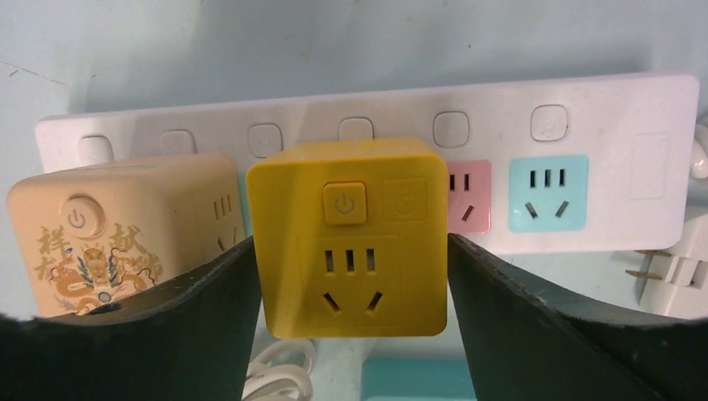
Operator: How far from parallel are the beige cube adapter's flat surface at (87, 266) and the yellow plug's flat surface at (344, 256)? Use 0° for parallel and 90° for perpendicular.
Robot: 2°
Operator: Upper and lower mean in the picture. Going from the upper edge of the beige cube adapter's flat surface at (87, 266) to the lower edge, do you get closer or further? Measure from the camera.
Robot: Further
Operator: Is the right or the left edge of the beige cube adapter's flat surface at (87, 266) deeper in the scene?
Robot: The left edge
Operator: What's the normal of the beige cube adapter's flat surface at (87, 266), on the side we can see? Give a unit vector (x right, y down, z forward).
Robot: [-0.08, 0.20, -0.98]
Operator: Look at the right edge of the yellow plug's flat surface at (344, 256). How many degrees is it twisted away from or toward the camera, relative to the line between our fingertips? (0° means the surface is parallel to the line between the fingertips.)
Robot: 3° toward the camera
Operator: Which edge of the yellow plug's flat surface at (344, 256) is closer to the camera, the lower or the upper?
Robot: The upper edge
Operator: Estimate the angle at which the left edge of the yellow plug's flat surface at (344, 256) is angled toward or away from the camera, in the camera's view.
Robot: 6° away from the camera
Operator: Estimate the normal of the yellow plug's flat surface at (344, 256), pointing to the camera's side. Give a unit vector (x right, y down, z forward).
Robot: [-0.07, 0.23, -0.97]
